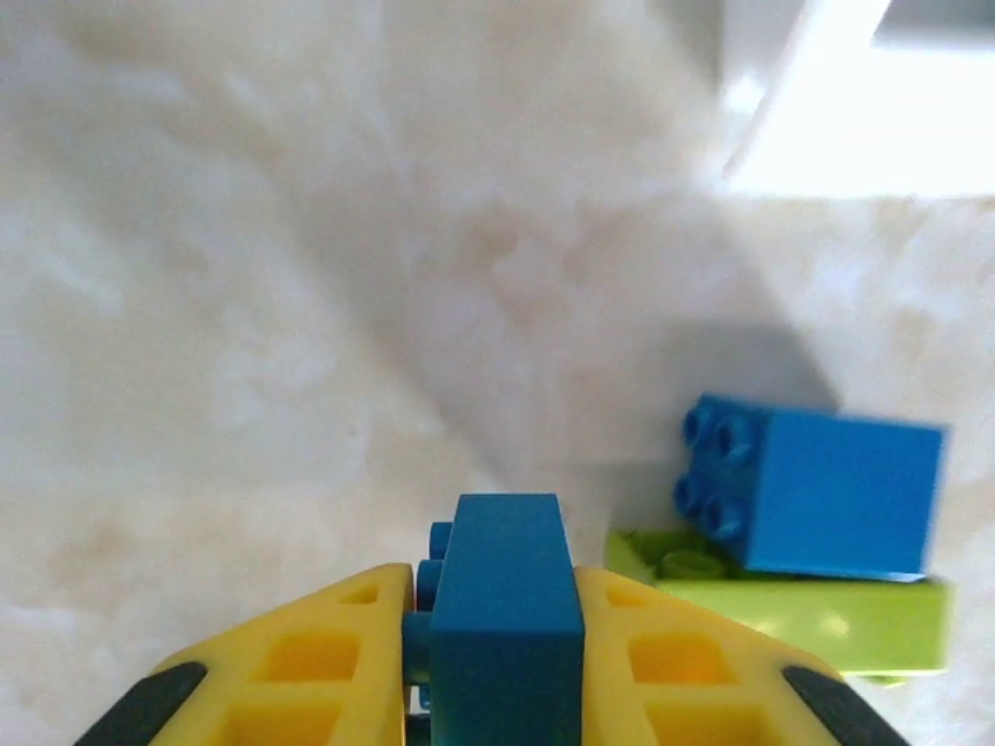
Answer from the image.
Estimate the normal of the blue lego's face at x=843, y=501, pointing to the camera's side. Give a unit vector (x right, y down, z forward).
(0.10, 0.05, -0.99)
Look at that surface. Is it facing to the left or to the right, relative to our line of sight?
to the right
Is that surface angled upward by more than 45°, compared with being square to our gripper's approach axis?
nope
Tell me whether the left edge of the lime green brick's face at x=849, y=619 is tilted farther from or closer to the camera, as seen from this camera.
closer to the camera
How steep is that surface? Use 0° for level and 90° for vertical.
1°
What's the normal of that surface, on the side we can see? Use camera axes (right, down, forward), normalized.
(0.10, 0.06, -0.99)
